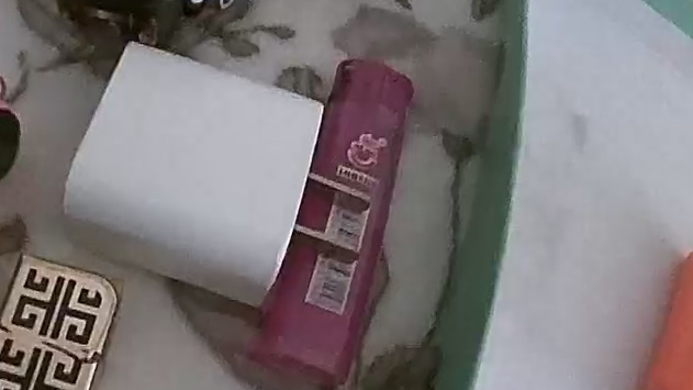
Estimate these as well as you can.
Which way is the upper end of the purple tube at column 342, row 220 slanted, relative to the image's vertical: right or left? Right
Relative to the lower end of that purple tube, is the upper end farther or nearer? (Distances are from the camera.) Farther
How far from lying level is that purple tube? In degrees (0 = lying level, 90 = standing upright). 0°
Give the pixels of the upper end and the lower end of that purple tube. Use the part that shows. column 376, row 62 and column 298, row 377
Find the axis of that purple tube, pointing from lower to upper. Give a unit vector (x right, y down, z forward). (0.21, -0.81, 0.54)
